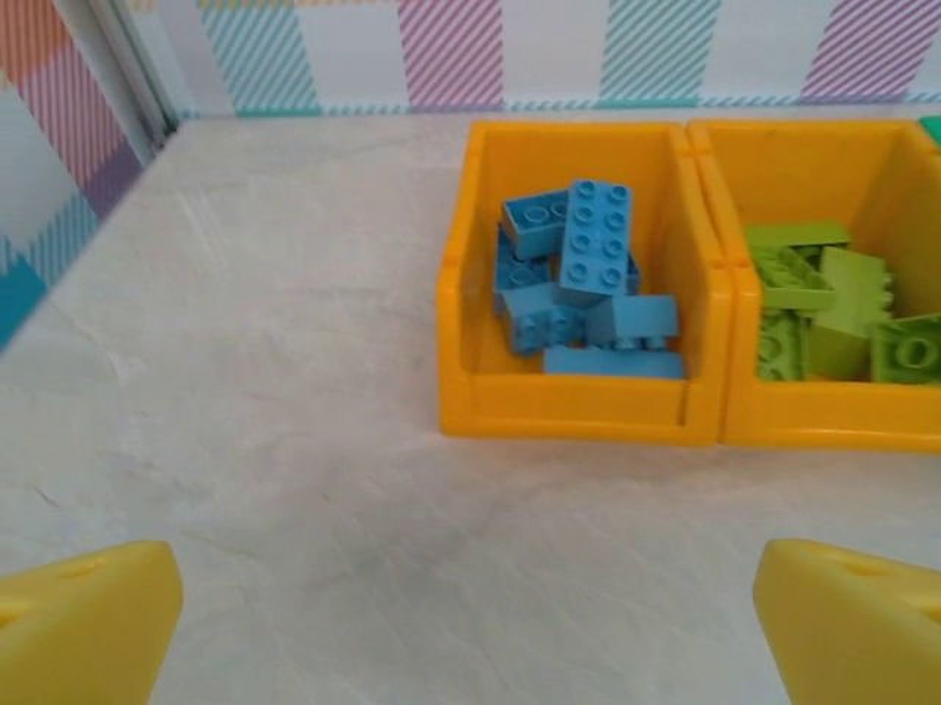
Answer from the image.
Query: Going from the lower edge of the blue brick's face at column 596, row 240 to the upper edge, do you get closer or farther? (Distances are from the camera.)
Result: Farther.
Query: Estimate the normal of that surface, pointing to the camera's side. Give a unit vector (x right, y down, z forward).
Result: x=-0.01, y=-0.37, z=-0.93
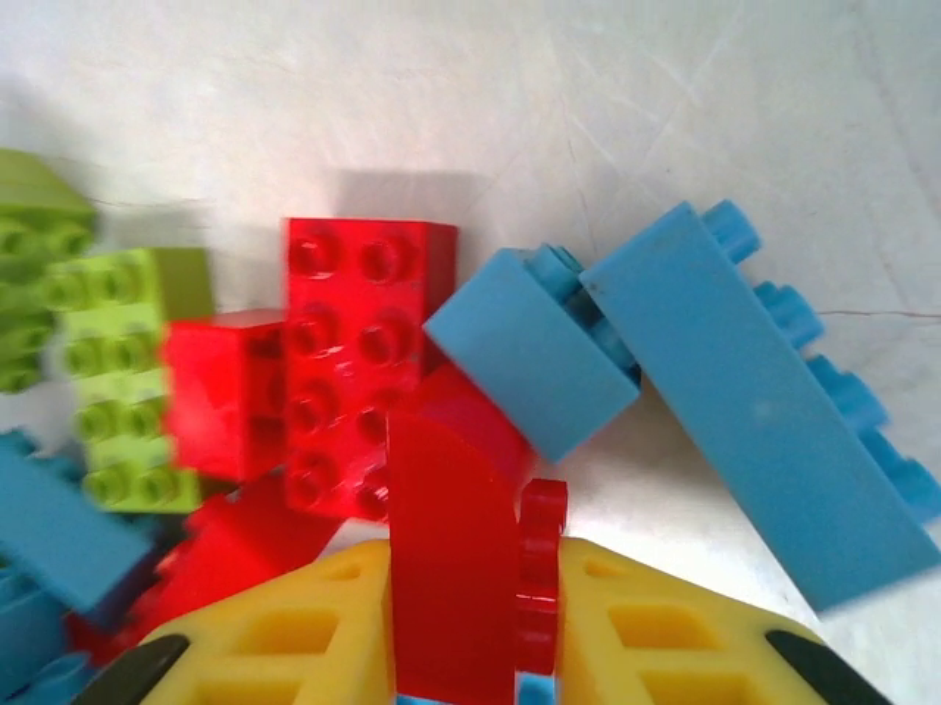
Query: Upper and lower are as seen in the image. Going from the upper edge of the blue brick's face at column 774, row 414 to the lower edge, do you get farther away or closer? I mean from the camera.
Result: Farther away.
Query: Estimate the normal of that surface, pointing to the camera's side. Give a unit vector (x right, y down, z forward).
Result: x=-0.29, y=0.16, z=-0.94
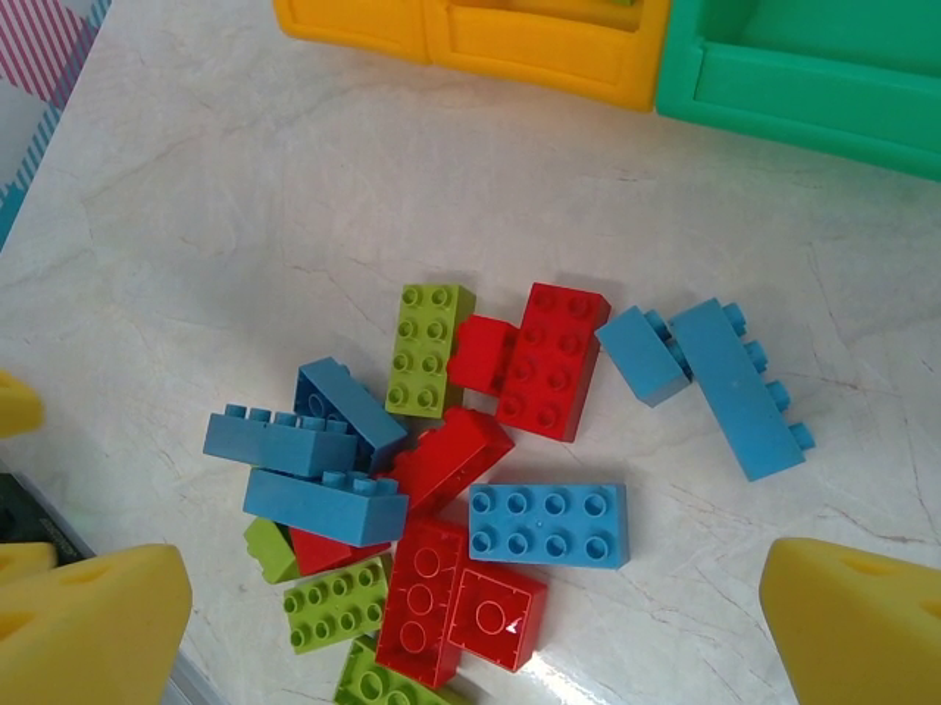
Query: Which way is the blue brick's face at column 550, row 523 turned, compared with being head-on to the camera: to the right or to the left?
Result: To the left.
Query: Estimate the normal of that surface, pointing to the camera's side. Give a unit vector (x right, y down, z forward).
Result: x=-0.43, y=-0.18, z=-0.89
